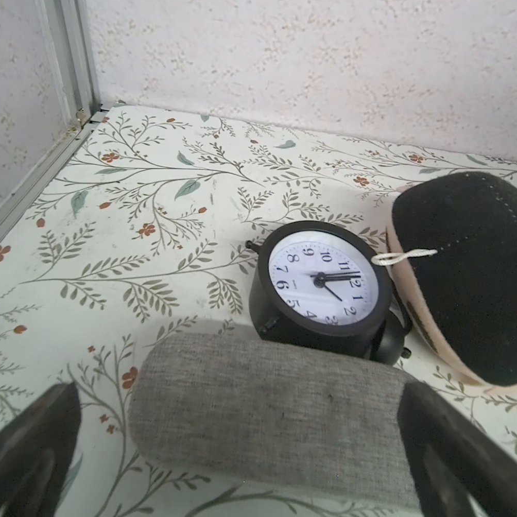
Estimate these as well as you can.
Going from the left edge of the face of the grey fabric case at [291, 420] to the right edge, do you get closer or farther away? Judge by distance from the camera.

Farther away.

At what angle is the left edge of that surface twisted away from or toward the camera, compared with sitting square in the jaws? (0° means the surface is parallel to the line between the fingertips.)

Toward by 6 degrees.

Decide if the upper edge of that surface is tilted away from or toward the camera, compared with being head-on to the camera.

Away.

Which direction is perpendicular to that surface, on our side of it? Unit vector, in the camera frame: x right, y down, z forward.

x=0.12, y=-0.51, z=-0.85

